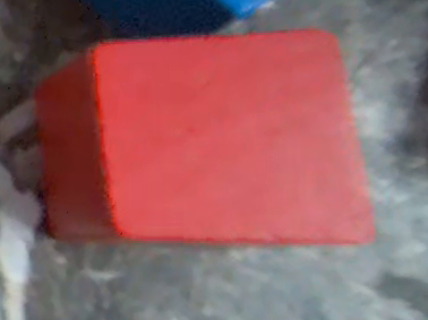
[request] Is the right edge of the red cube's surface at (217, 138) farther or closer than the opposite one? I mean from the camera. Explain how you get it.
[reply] Normal (right, down, forward): [0.38, -0.10, -0.92]
Result: Farther.
